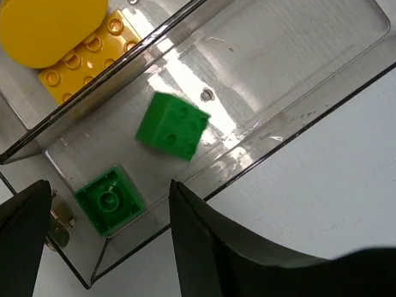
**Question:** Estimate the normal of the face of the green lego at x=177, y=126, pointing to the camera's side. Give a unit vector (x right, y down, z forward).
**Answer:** x=0.46, y=0.26, z=-0.85

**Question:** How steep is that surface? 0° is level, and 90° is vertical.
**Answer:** 24 degrees

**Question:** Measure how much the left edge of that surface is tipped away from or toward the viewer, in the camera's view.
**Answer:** 25 degrees toward the viewer

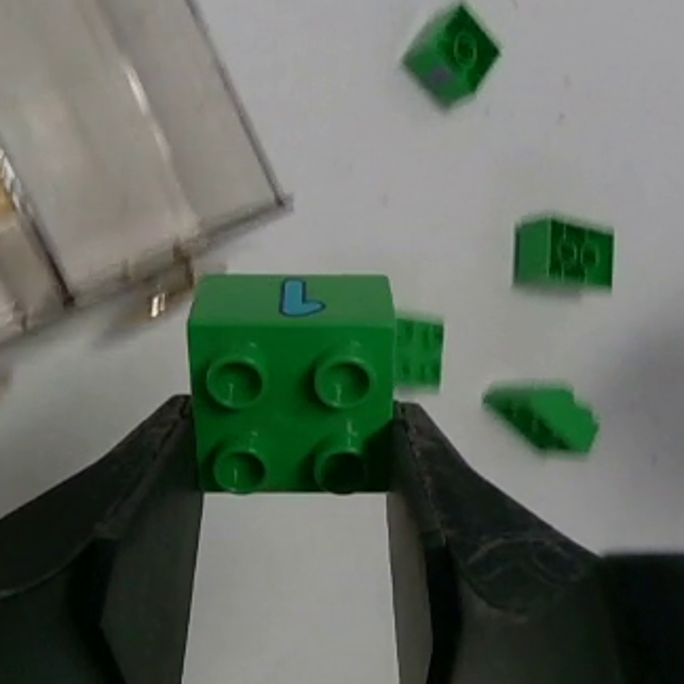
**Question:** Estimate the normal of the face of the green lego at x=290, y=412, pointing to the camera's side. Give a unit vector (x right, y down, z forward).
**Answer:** x=-0.01, y=0.42, z=-0.91

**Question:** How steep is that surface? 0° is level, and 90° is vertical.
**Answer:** 42 degrees

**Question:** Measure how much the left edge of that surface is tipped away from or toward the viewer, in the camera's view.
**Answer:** 4 degrees away from the viewer

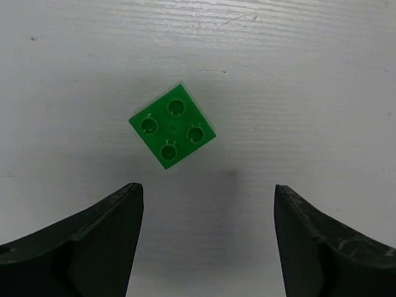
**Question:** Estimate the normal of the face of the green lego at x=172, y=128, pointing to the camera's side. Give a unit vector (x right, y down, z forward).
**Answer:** x=0.03, y=0.30, z=-0.95

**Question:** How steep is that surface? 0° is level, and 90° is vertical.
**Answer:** 2 degrees

